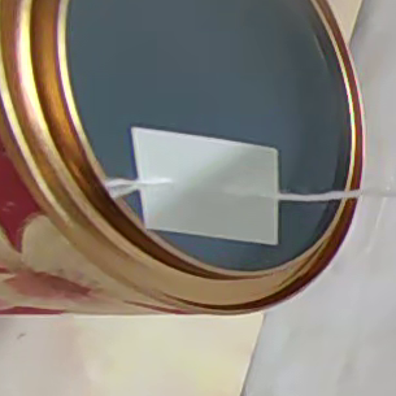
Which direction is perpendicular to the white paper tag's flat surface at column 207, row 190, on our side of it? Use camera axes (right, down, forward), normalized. (0.75, -0.10, -0.65)
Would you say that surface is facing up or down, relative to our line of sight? up
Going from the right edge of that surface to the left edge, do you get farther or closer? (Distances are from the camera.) closer
